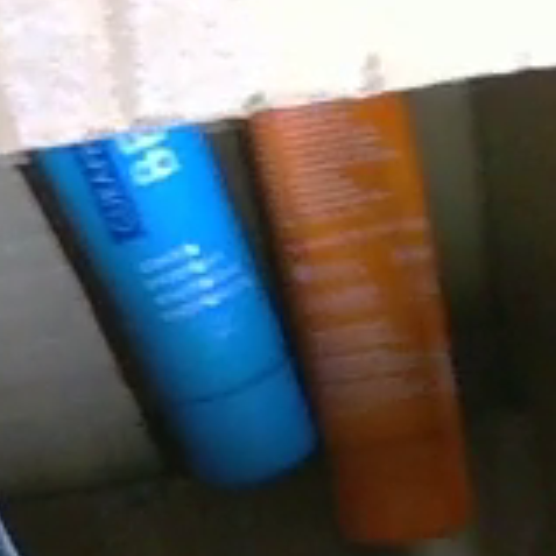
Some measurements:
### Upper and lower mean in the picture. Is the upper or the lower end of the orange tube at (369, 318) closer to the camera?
Upper

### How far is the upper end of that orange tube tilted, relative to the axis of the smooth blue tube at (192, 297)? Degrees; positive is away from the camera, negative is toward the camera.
9

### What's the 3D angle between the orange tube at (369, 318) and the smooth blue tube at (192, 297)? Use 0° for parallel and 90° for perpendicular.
11 deg

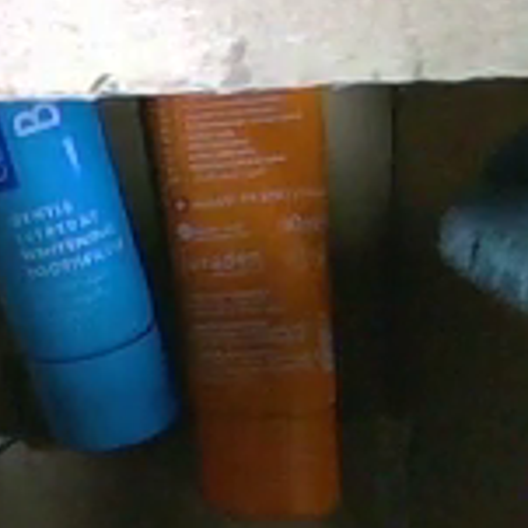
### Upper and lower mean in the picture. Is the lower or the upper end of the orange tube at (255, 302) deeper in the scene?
Lower

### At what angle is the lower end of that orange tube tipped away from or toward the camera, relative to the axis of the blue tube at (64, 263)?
7 deg toward

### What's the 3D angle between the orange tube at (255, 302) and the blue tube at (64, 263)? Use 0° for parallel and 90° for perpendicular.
12 deg

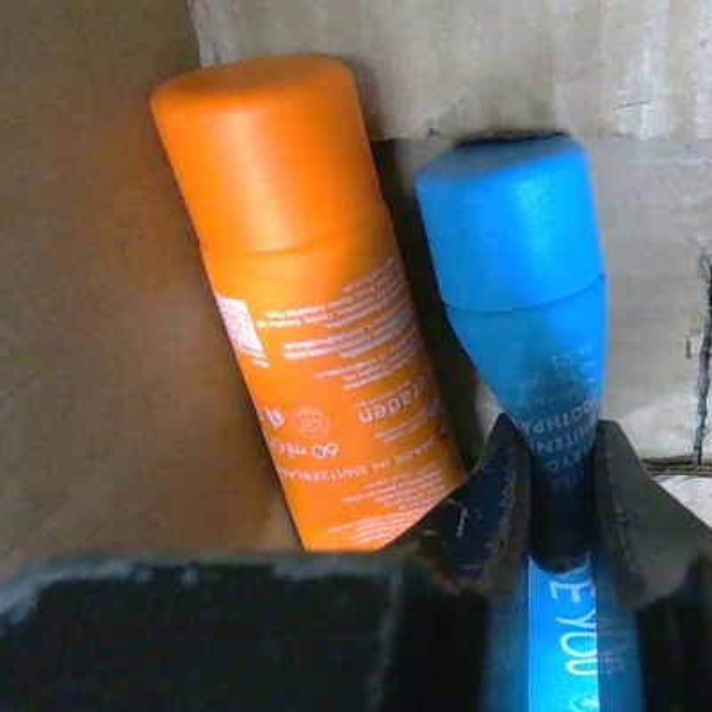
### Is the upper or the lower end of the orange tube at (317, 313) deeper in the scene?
Lower

